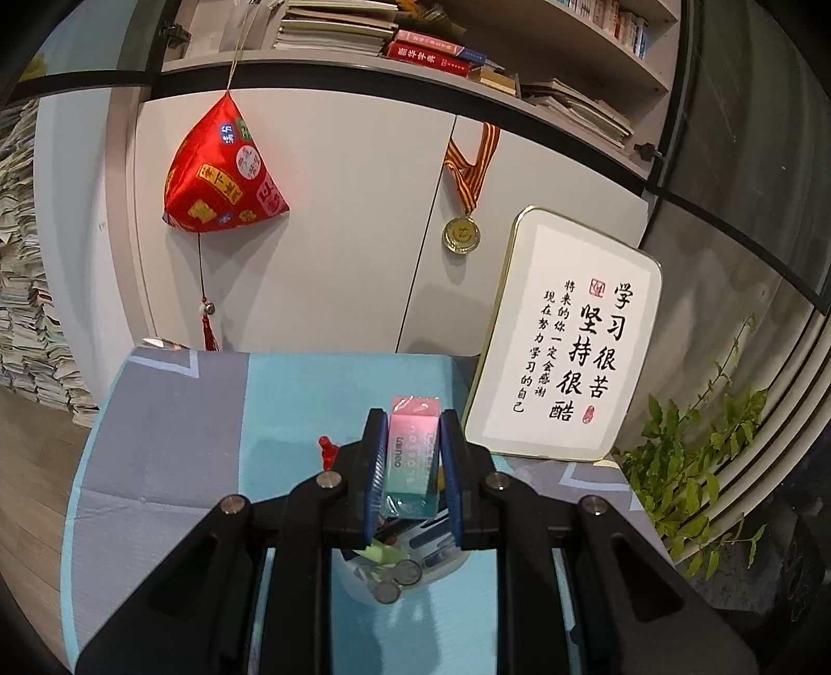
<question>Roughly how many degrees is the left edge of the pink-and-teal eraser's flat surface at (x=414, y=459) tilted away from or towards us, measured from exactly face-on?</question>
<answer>2 degrees away</answer>
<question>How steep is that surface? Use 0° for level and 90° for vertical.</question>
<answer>29 degrees</answer>
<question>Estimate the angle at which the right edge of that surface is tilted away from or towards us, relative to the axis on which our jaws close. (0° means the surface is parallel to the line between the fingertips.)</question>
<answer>3 degrees towards</answer>
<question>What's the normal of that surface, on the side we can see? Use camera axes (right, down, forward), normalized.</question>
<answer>x=-0.04, y=-0.49, z=-0.87</answer>
